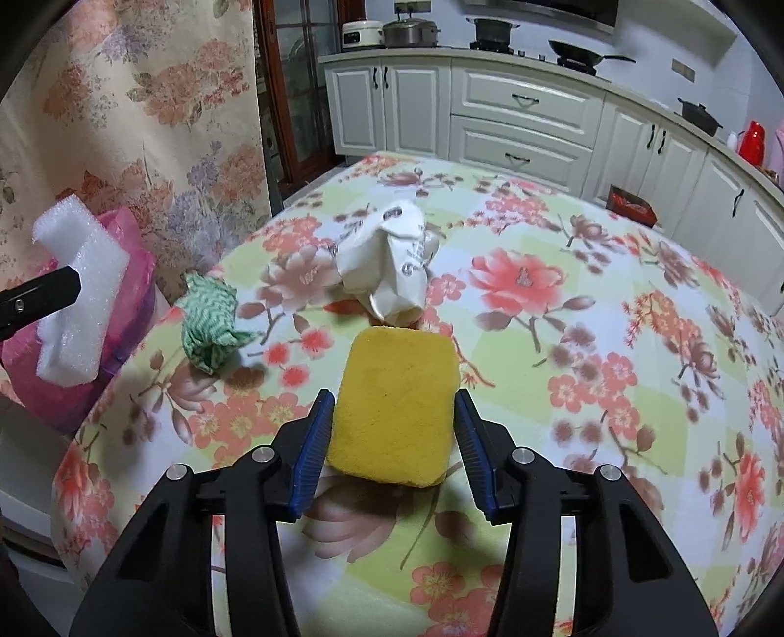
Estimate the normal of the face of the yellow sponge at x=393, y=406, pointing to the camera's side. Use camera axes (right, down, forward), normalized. (0.00, -0.58, -0.81)
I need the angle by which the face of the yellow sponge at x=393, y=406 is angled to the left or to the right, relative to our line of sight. 0°
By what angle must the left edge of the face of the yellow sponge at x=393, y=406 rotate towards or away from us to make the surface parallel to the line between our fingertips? 0°
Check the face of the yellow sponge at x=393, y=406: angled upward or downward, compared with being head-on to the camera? Up
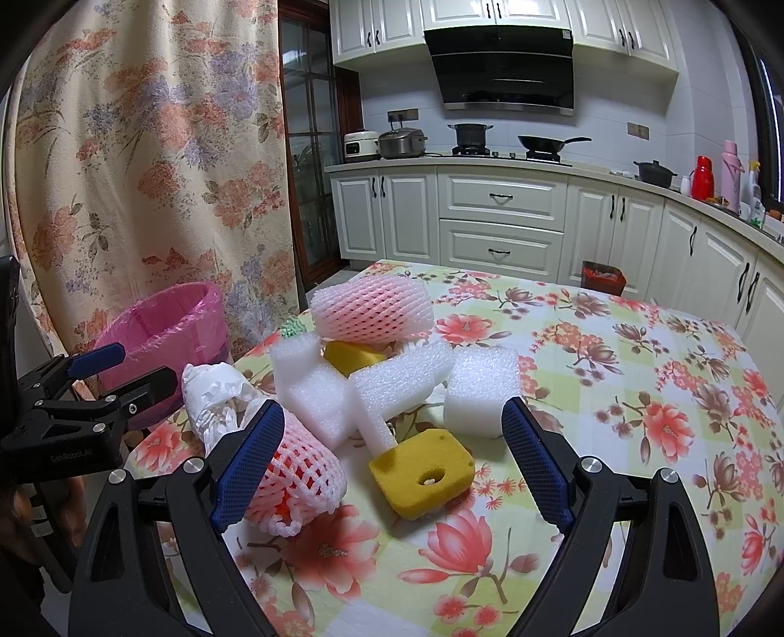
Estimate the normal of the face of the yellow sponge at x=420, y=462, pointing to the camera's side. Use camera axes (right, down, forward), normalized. (-0.09, -0.85, -0.52)
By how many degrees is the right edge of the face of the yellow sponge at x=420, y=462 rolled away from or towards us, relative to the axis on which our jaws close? 5° towards
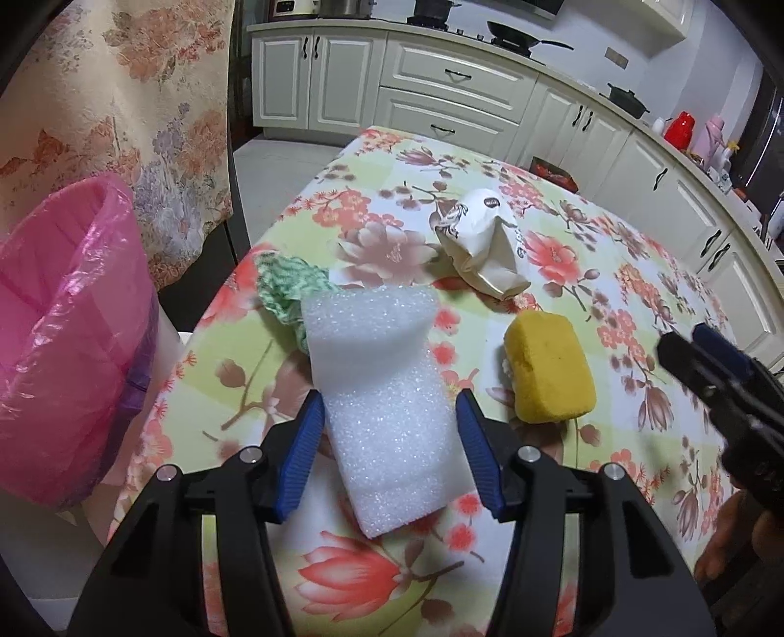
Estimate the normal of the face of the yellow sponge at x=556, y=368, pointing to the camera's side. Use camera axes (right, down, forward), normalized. (0.20, -0.54, -0.82)
